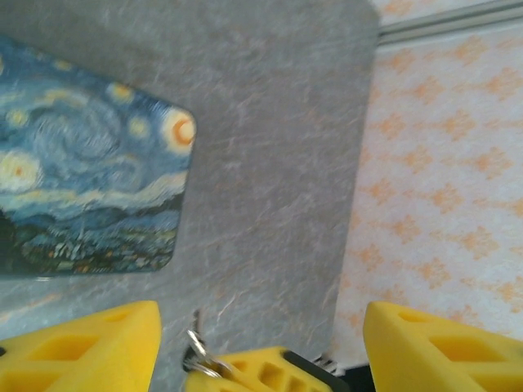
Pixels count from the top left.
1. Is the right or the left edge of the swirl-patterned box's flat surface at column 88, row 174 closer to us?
The left edge.
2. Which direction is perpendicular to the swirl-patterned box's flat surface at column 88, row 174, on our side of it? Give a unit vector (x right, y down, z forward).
(0.75, 0.13, -0.65)
